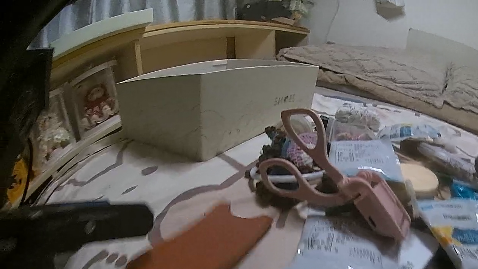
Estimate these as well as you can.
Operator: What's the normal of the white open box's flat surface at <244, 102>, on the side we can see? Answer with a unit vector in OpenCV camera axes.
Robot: x=0.75, y=0.24, z=-0.61
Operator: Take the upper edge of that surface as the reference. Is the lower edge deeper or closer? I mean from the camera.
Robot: deeper
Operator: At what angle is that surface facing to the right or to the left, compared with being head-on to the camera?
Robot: right by 50°
